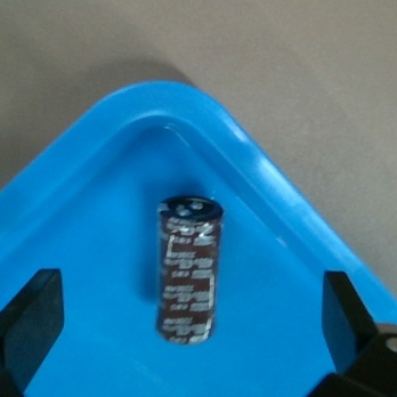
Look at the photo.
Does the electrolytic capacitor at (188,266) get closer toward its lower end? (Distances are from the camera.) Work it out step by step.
Ends: lower (186,342); upper (190,196)
Axis, upper to lower (right, down, forward): x=-0.02, y=0.95, z=0.32
Result: No
